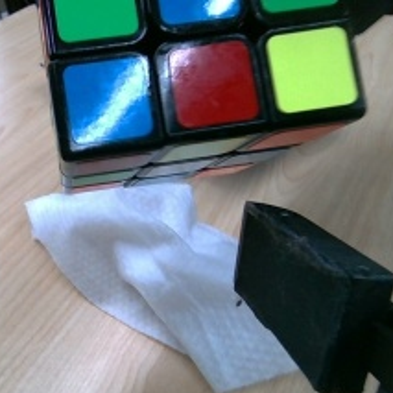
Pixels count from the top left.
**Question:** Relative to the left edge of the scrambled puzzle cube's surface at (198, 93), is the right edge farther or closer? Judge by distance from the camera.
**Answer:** farther

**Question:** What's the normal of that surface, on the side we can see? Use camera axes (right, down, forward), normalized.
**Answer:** [0.28, -0.04, -0.96]

